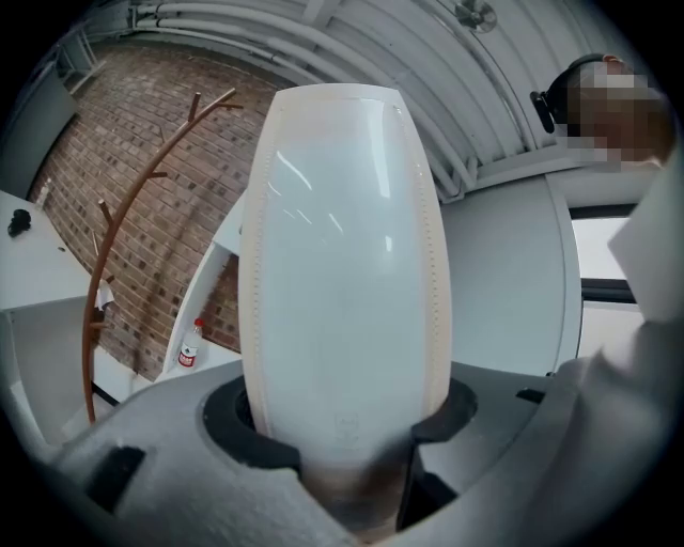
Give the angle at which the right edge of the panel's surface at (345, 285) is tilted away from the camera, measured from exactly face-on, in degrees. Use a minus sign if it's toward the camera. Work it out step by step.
Normal (right, down, forward): x=0.02, y=-0.10, z=-0.99
Result: 3

